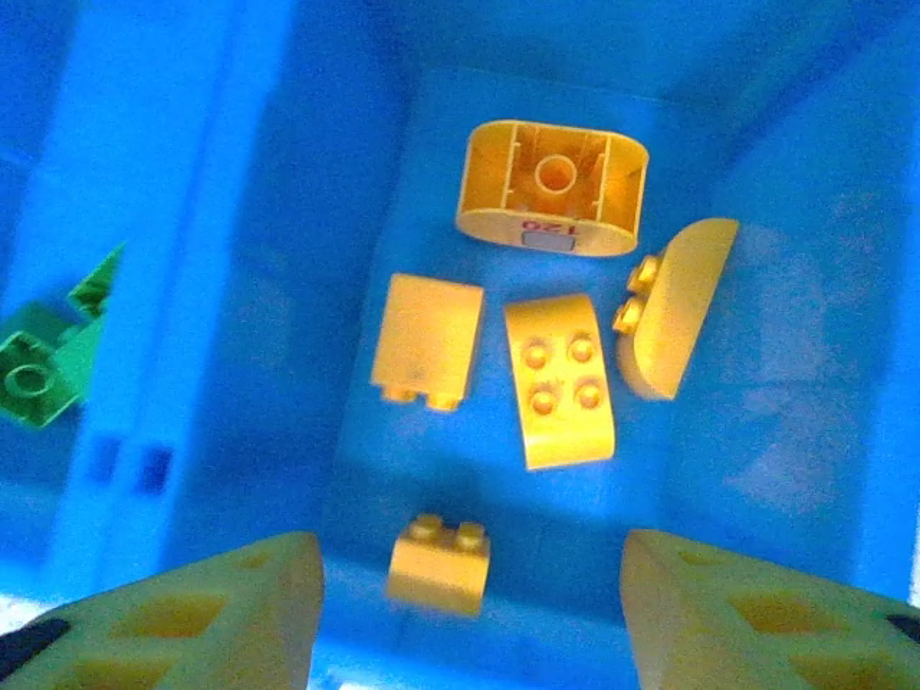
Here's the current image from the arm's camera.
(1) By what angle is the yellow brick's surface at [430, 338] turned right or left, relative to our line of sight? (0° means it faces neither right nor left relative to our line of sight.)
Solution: left by 6°
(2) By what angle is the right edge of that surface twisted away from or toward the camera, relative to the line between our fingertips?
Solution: toward by 2°
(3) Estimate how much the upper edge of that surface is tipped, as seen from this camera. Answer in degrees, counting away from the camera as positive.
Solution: 5
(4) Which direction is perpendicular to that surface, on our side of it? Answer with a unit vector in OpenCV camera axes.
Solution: [-0.05, -0.08, -1.00]
